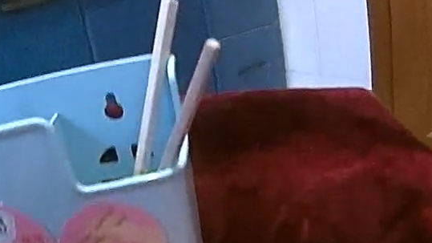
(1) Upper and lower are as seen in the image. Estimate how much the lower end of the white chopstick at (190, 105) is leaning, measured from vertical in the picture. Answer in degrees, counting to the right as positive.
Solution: -22
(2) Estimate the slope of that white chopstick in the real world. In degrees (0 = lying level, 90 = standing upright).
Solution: 55 degrees.
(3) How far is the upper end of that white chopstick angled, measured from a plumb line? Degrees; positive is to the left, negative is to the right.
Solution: -26
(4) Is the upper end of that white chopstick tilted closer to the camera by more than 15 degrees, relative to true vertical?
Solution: Yep.
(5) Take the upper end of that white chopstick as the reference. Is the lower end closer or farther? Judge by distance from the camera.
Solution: Farther.
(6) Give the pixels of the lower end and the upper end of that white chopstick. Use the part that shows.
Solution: (163, 171) and (216, 40)
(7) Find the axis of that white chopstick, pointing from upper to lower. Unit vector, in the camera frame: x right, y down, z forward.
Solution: [-0.33, 0.70, 0.64]
